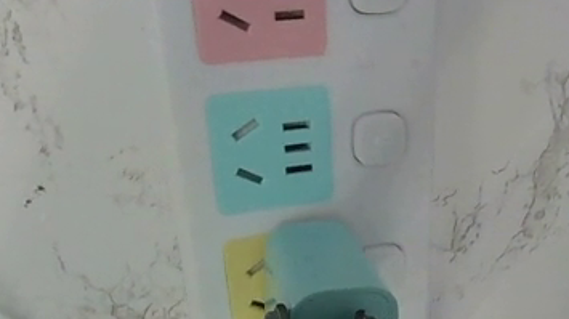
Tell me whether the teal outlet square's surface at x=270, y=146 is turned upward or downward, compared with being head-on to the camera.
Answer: Down.
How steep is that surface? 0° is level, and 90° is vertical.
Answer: 1°.
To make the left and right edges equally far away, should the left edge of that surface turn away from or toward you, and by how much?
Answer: Turn it 11° away from me.
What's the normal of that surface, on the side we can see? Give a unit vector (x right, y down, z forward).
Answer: [0.20, 0.28, -0.94]
